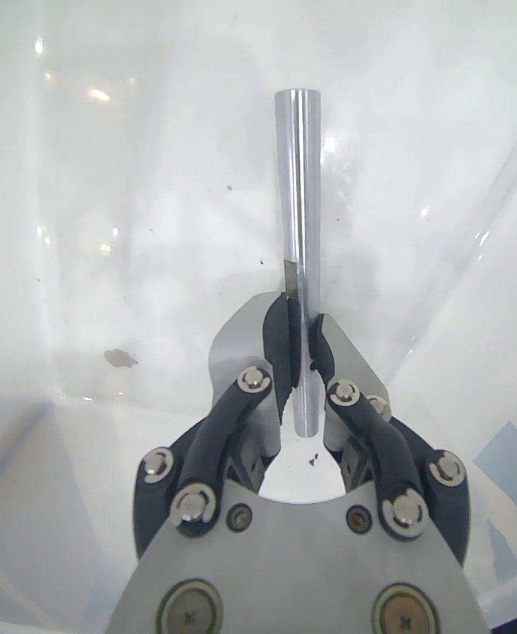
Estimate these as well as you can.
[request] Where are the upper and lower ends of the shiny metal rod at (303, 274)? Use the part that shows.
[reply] (298, 88) and (307, 436)
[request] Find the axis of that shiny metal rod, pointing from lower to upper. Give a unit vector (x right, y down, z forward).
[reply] x=-0.09, y=-0.91, z=-0.40
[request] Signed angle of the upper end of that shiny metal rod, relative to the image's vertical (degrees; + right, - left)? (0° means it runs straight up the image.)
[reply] -2
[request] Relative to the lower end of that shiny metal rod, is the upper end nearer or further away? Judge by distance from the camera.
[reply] nearer
